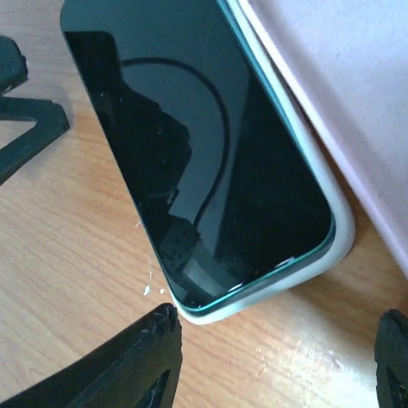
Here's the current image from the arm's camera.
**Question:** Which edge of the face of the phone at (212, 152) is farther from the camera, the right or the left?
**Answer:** left

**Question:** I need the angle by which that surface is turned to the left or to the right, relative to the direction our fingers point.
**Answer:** left by 31 deg

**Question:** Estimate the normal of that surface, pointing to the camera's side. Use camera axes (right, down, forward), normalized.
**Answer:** [-0.66, -0.01, -0.75]

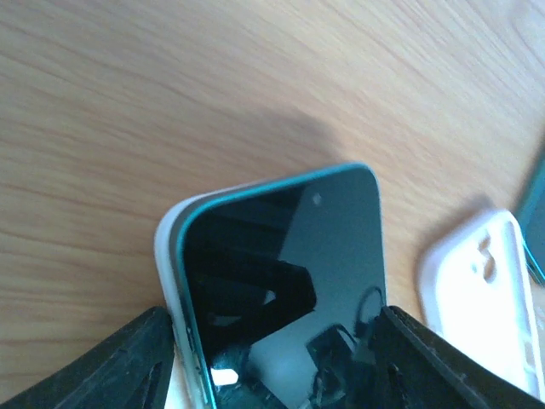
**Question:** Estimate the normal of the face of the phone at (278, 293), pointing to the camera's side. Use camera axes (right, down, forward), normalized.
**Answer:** [0.53, 0.05, -0.85]

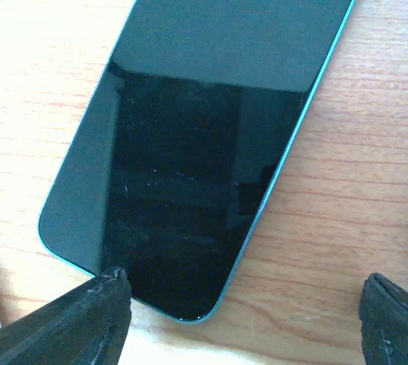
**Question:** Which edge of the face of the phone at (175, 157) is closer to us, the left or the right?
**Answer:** right

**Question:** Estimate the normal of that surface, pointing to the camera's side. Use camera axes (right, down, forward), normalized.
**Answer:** [-0.22, -0.07, -0.97]

